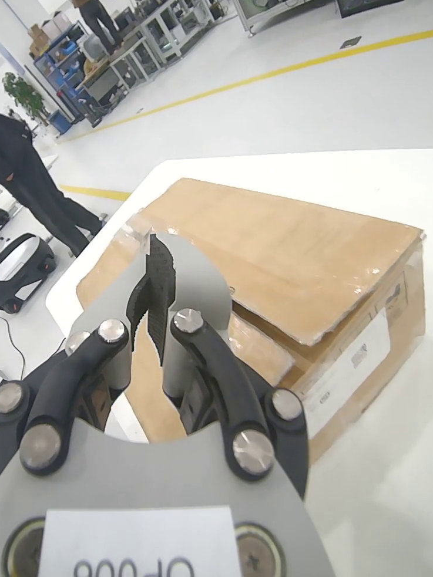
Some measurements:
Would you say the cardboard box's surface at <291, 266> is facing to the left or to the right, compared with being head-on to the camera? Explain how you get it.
Normal (right, down, forward): x=-0.36, y=-0.61, z=-0.71
Result: left

